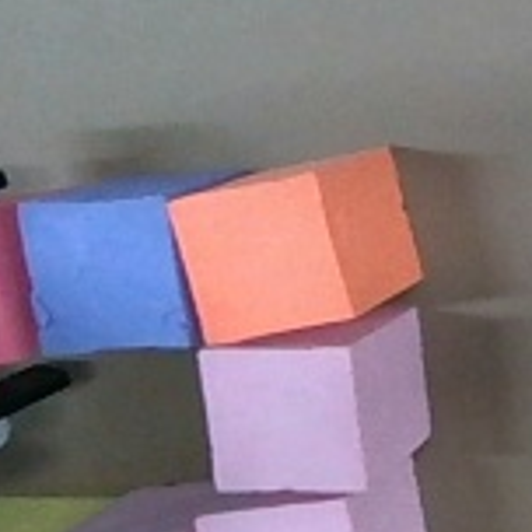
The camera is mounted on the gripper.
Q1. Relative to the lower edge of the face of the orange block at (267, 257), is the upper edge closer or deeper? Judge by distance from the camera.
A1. Closer.

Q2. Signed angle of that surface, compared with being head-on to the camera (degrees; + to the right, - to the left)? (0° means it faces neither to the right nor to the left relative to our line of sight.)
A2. -30

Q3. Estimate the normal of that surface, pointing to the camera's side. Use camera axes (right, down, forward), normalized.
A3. [-0.49, 0.22, -0.85]

